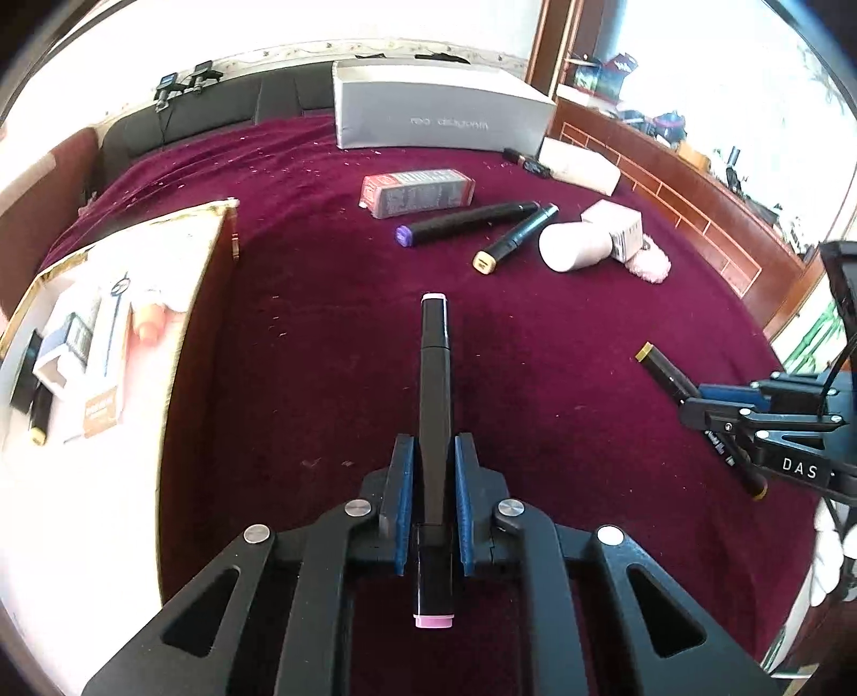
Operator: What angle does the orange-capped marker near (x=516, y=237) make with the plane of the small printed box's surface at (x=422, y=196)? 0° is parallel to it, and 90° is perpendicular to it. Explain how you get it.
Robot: Ends: right (x=556, y=206); left (x=476, y=269)
Axis, left to right (right, down, forward): [0.60, -0.57, 0.56]
Other normal: [0.53, 0.61, -0.58]
Result: 21°
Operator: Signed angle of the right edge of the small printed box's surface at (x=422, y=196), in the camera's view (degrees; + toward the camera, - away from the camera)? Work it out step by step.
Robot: Normal (right, down, forward): [0.53, 0.61, -0.58]
Result: -33
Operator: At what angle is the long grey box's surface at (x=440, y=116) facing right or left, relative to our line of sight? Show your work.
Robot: Normal (right, down, forward): [0.24, 0.86, -0.45]
Result: 16° right
